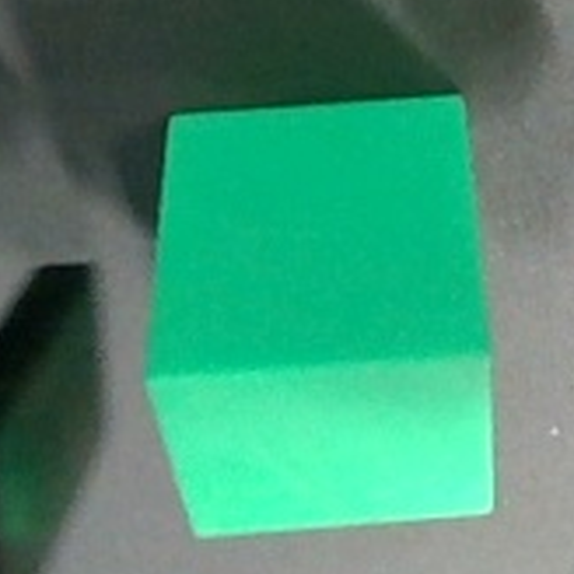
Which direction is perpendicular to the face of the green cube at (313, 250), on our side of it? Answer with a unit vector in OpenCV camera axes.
x=-0.11, y=-0.49, z=-0.87

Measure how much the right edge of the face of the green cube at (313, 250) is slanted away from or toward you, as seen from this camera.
Toward by 7°

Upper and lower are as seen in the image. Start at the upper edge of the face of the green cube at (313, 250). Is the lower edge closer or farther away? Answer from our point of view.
Closer

